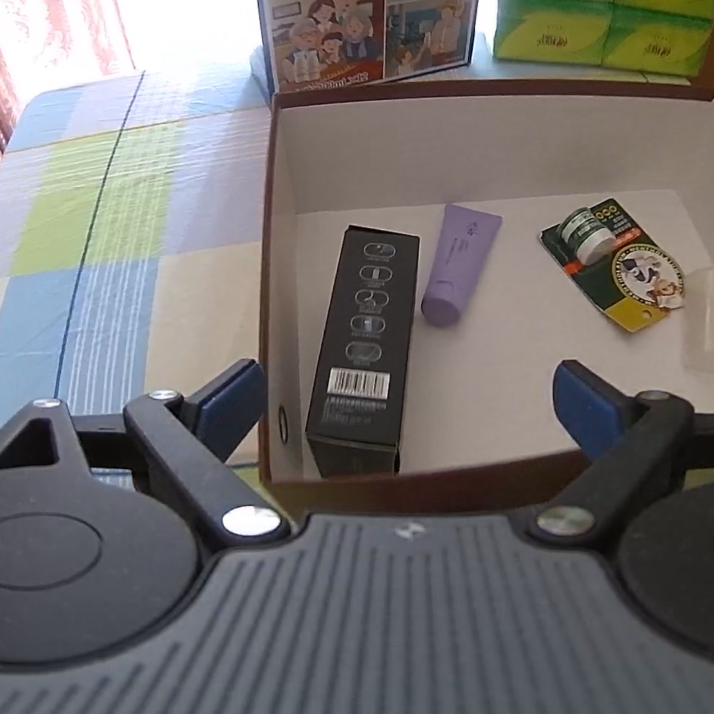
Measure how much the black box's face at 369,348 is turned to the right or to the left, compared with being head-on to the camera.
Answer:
0 degrees
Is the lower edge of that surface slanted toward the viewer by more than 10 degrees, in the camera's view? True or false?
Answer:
true
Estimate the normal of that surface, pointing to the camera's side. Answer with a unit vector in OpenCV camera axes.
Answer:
x=-0.03, y=-0.45, z=-0.89
